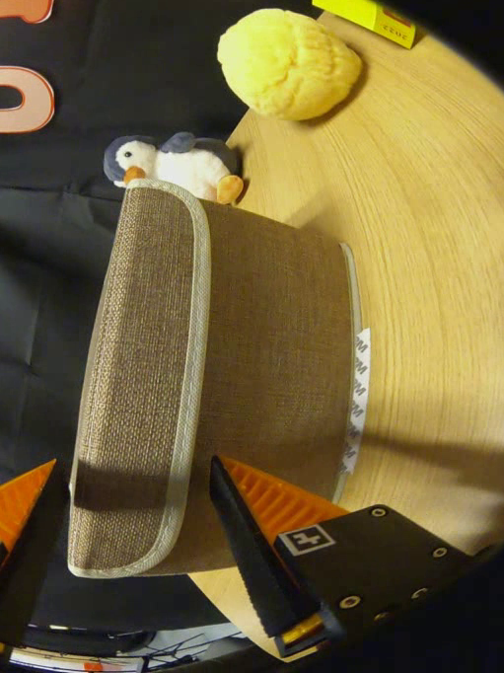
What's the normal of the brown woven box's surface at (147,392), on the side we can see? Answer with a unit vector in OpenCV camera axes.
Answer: [0.48, -0.18, -0.86]
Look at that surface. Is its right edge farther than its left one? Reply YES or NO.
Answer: YES
